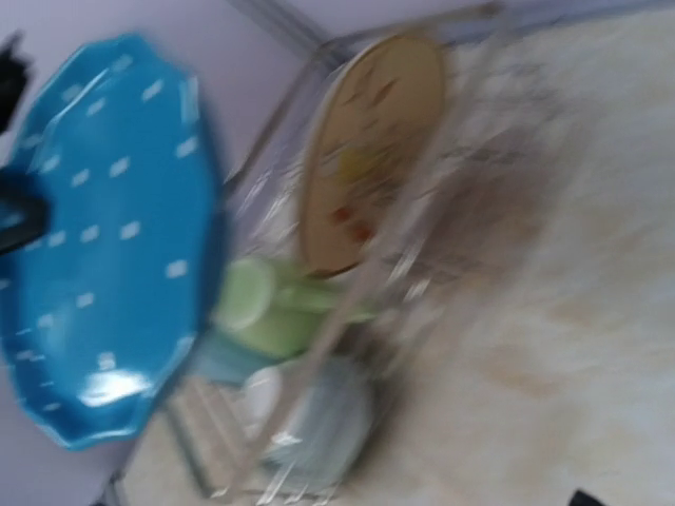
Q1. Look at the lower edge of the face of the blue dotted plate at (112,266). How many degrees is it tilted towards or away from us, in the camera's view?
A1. Towards us by 8°

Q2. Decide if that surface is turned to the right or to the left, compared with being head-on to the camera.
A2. To the left

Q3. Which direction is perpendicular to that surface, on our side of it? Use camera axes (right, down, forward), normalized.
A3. [-0.54, -0.09, -0.83]

